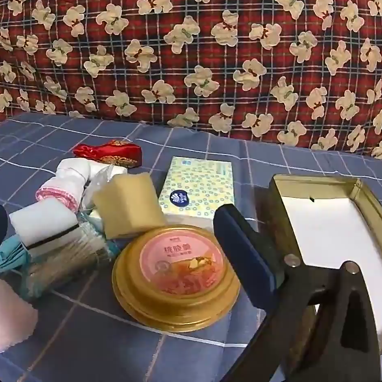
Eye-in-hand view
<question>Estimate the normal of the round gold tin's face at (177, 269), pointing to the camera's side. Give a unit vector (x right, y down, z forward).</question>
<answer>(0.12, -0.81, -0.58)</answer>
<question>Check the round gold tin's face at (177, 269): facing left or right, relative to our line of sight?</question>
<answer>Right.</answer>
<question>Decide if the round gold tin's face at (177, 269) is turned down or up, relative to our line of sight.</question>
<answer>Up.</answer>
